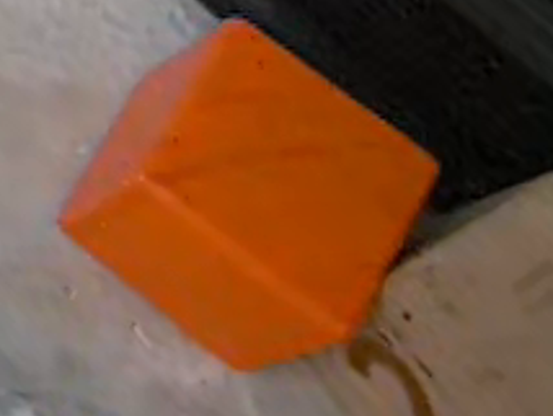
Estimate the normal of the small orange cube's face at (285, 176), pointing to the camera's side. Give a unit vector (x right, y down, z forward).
(0.41, -0.25, -0.88)
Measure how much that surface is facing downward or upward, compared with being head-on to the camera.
upward by 17 degrees
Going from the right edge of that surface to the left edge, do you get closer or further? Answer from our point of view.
closer
